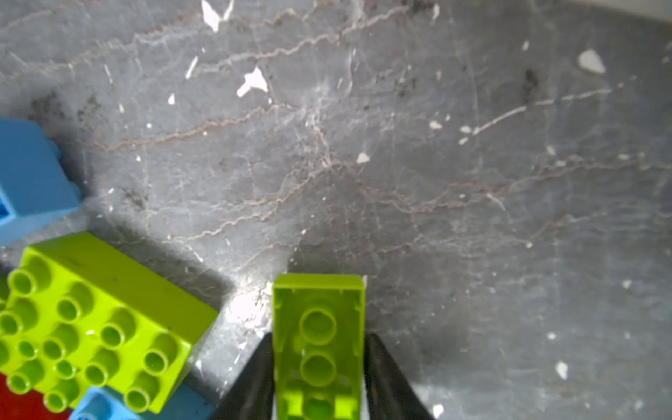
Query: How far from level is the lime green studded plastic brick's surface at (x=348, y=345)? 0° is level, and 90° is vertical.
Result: 10°
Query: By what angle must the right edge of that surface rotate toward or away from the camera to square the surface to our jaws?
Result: Turn it 3° away from the camera
